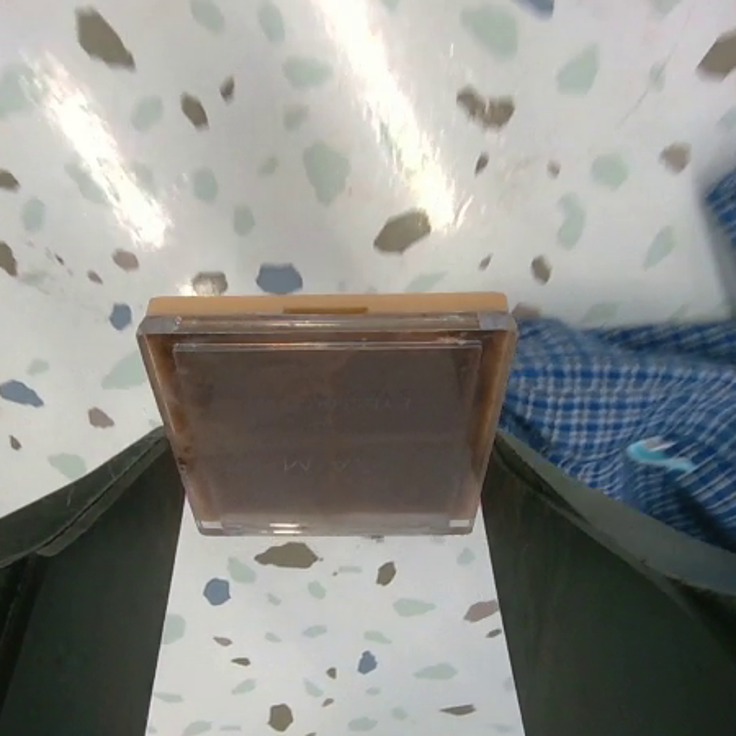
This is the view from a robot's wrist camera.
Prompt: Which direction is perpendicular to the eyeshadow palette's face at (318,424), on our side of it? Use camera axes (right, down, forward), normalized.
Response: x=0.01, y=0.65, z=-0.76

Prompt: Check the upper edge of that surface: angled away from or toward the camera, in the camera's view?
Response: Toward.

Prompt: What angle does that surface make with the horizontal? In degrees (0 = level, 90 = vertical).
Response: 16 degrees.

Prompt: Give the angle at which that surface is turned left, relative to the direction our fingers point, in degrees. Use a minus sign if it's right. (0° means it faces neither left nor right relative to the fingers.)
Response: 1

